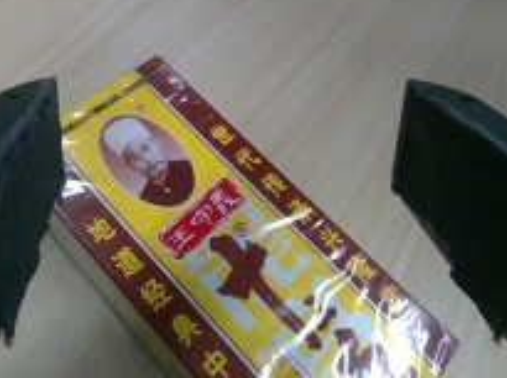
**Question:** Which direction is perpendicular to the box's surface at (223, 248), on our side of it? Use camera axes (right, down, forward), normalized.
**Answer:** x=0.27, y=-0.43, z=-0.86

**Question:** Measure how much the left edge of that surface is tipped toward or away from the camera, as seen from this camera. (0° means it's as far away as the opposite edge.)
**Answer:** 14 deg toward the camera

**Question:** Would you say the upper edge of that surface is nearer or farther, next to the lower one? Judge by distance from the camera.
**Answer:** Farther

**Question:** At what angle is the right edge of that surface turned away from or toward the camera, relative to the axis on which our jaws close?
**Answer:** 10 deg away from the camera

